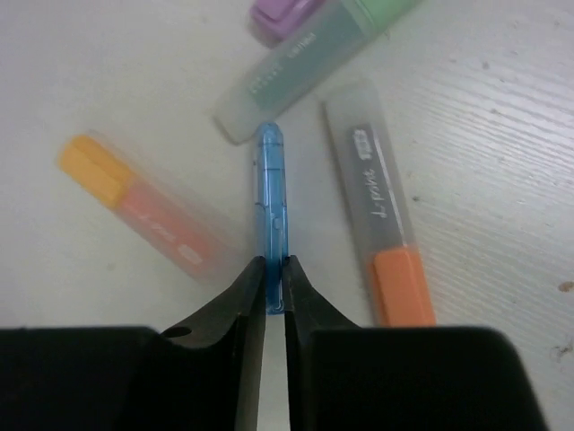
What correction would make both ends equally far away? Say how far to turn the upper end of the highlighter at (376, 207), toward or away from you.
Turn it toward me by 3°

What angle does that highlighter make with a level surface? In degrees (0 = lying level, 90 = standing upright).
5°

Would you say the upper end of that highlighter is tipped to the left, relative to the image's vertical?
Yes

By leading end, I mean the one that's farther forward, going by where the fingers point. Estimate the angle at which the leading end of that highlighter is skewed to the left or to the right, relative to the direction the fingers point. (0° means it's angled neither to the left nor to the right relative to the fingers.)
To the left by 16°

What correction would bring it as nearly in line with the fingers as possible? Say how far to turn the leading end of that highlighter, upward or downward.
Turn it downward by 35°

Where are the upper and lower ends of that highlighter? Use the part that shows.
(344, 87) and (409, 329)

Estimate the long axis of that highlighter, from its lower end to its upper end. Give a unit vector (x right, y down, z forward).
x=-0.24, y=-0.97, z=0.09

